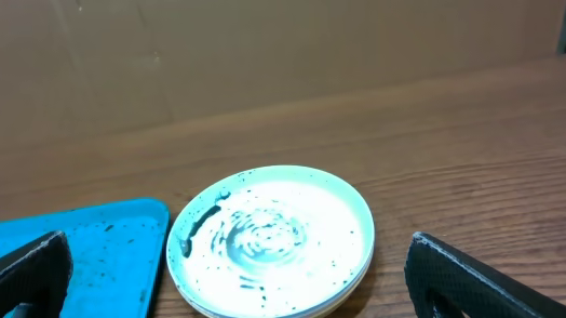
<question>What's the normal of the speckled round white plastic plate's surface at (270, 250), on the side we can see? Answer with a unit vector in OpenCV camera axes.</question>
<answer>x=-0.13, y=-0.81, z=-0.56</answer>
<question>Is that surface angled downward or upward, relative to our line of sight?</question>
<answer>upward</answer>
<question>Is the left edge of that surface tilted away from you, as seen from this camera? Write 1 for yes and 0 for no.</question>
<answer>1</answer>
